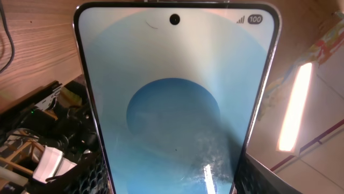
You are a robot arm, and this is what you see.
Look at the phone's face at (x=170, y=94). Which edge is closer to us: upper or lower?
upper
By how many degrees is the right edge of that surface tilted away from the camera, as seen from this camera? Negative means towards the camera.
-4
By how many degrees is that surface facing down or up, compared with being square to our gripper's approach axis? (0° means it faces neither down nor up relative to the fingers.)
0 degrees
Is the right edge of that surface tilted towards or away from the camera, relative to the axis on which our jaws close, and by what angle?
towards by 3 degrees
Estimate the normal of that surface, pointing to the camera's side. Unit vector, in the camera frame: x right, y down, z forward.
[-0.05, 0.43, -0.90]
